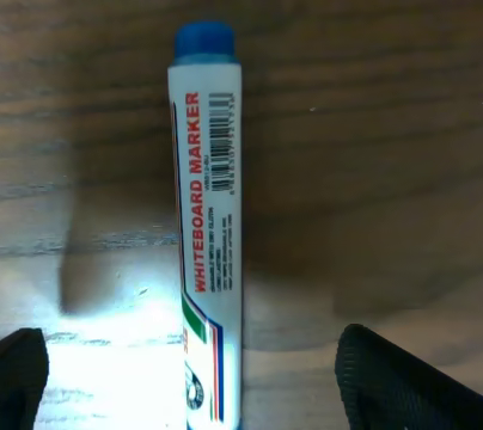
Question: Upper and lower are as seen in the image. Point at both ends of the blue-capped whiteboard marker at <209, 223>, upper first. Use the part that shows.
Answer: <205, 21> and <213, 429>

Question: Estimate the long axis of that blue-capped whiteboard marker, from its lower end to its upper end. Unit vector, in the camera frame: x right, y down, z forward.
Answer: [0.00, -0.96, -0.27]

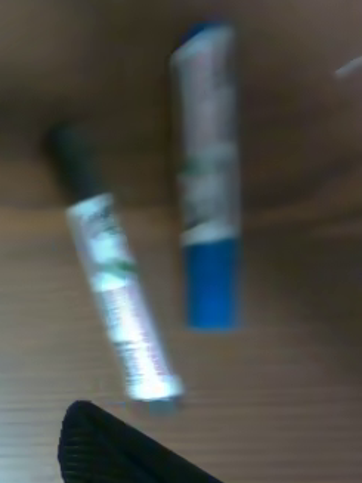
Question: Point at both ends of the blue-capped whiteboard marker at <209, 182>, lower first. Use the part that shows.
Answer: <215, 330> and <203, 24>

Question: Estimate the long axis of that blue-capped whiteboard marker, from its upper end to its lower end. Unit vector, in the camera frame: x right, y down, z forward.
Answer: [0.04, 1.00, -0.07]

